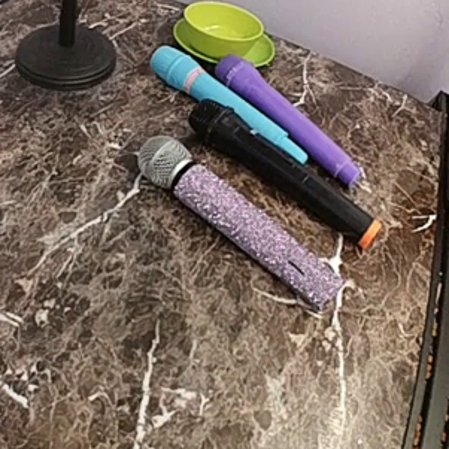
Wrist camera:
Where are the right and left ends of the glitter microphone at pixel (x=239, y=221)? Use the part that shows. (x=333, y=299) and (x=143, y=145)
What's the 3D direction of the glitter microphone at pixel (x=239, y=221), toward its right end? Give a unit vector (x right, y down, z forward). x=0.76, y=0.62, z=-0.21
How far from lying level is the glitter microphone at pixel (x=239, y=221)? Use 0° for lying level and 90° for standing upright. 3°
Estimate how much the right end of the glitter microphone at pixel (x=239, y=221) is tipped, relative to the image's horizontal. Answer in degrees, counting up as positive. -39
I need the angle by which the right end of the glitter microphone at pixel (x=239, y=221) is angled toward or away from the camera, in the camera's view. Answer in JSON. {"direction": "toward", "degrees": 12}
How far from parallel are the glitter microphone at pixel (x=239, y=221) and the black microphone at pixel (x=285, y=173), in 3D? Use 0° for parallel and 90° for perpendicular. 3°
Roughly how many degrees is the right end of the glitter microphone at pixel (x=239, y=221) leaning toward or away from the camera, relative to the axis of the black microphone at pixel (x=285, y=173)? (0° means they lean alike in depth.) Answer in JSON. {"direction": "toward", "degrees": 2}
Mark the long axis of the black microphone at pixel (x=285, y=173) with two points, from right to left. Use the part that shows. (x=374, y=240) and (x=192, y=110)
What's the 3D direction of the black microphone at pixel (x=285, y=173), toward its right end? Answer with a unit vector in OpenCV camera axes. x=0.79, y=0.59, z=-0.19
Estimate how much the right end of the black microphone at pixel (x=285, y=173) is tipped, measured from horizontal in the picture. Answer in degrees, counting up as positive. -35
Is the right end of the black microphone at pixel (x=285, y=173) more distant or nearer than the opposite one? nearer
